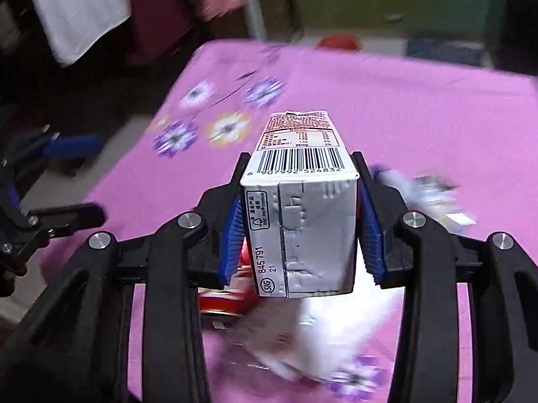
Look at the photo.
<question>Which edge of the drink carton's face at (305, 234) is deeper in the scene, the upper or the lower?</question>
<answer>Lower</answer>
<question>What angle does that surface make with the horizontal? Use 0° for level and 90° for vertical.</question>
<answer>55°</answer>
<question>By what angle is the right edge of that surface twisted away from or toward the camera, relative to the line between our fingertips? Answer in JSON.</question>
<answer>{"direction": "toward", "degrees": 2}</answer>
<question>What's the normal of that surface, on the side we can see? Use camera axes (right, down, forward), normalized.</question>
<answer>x=-0.12, y=0.43, z=-0.90</answer>
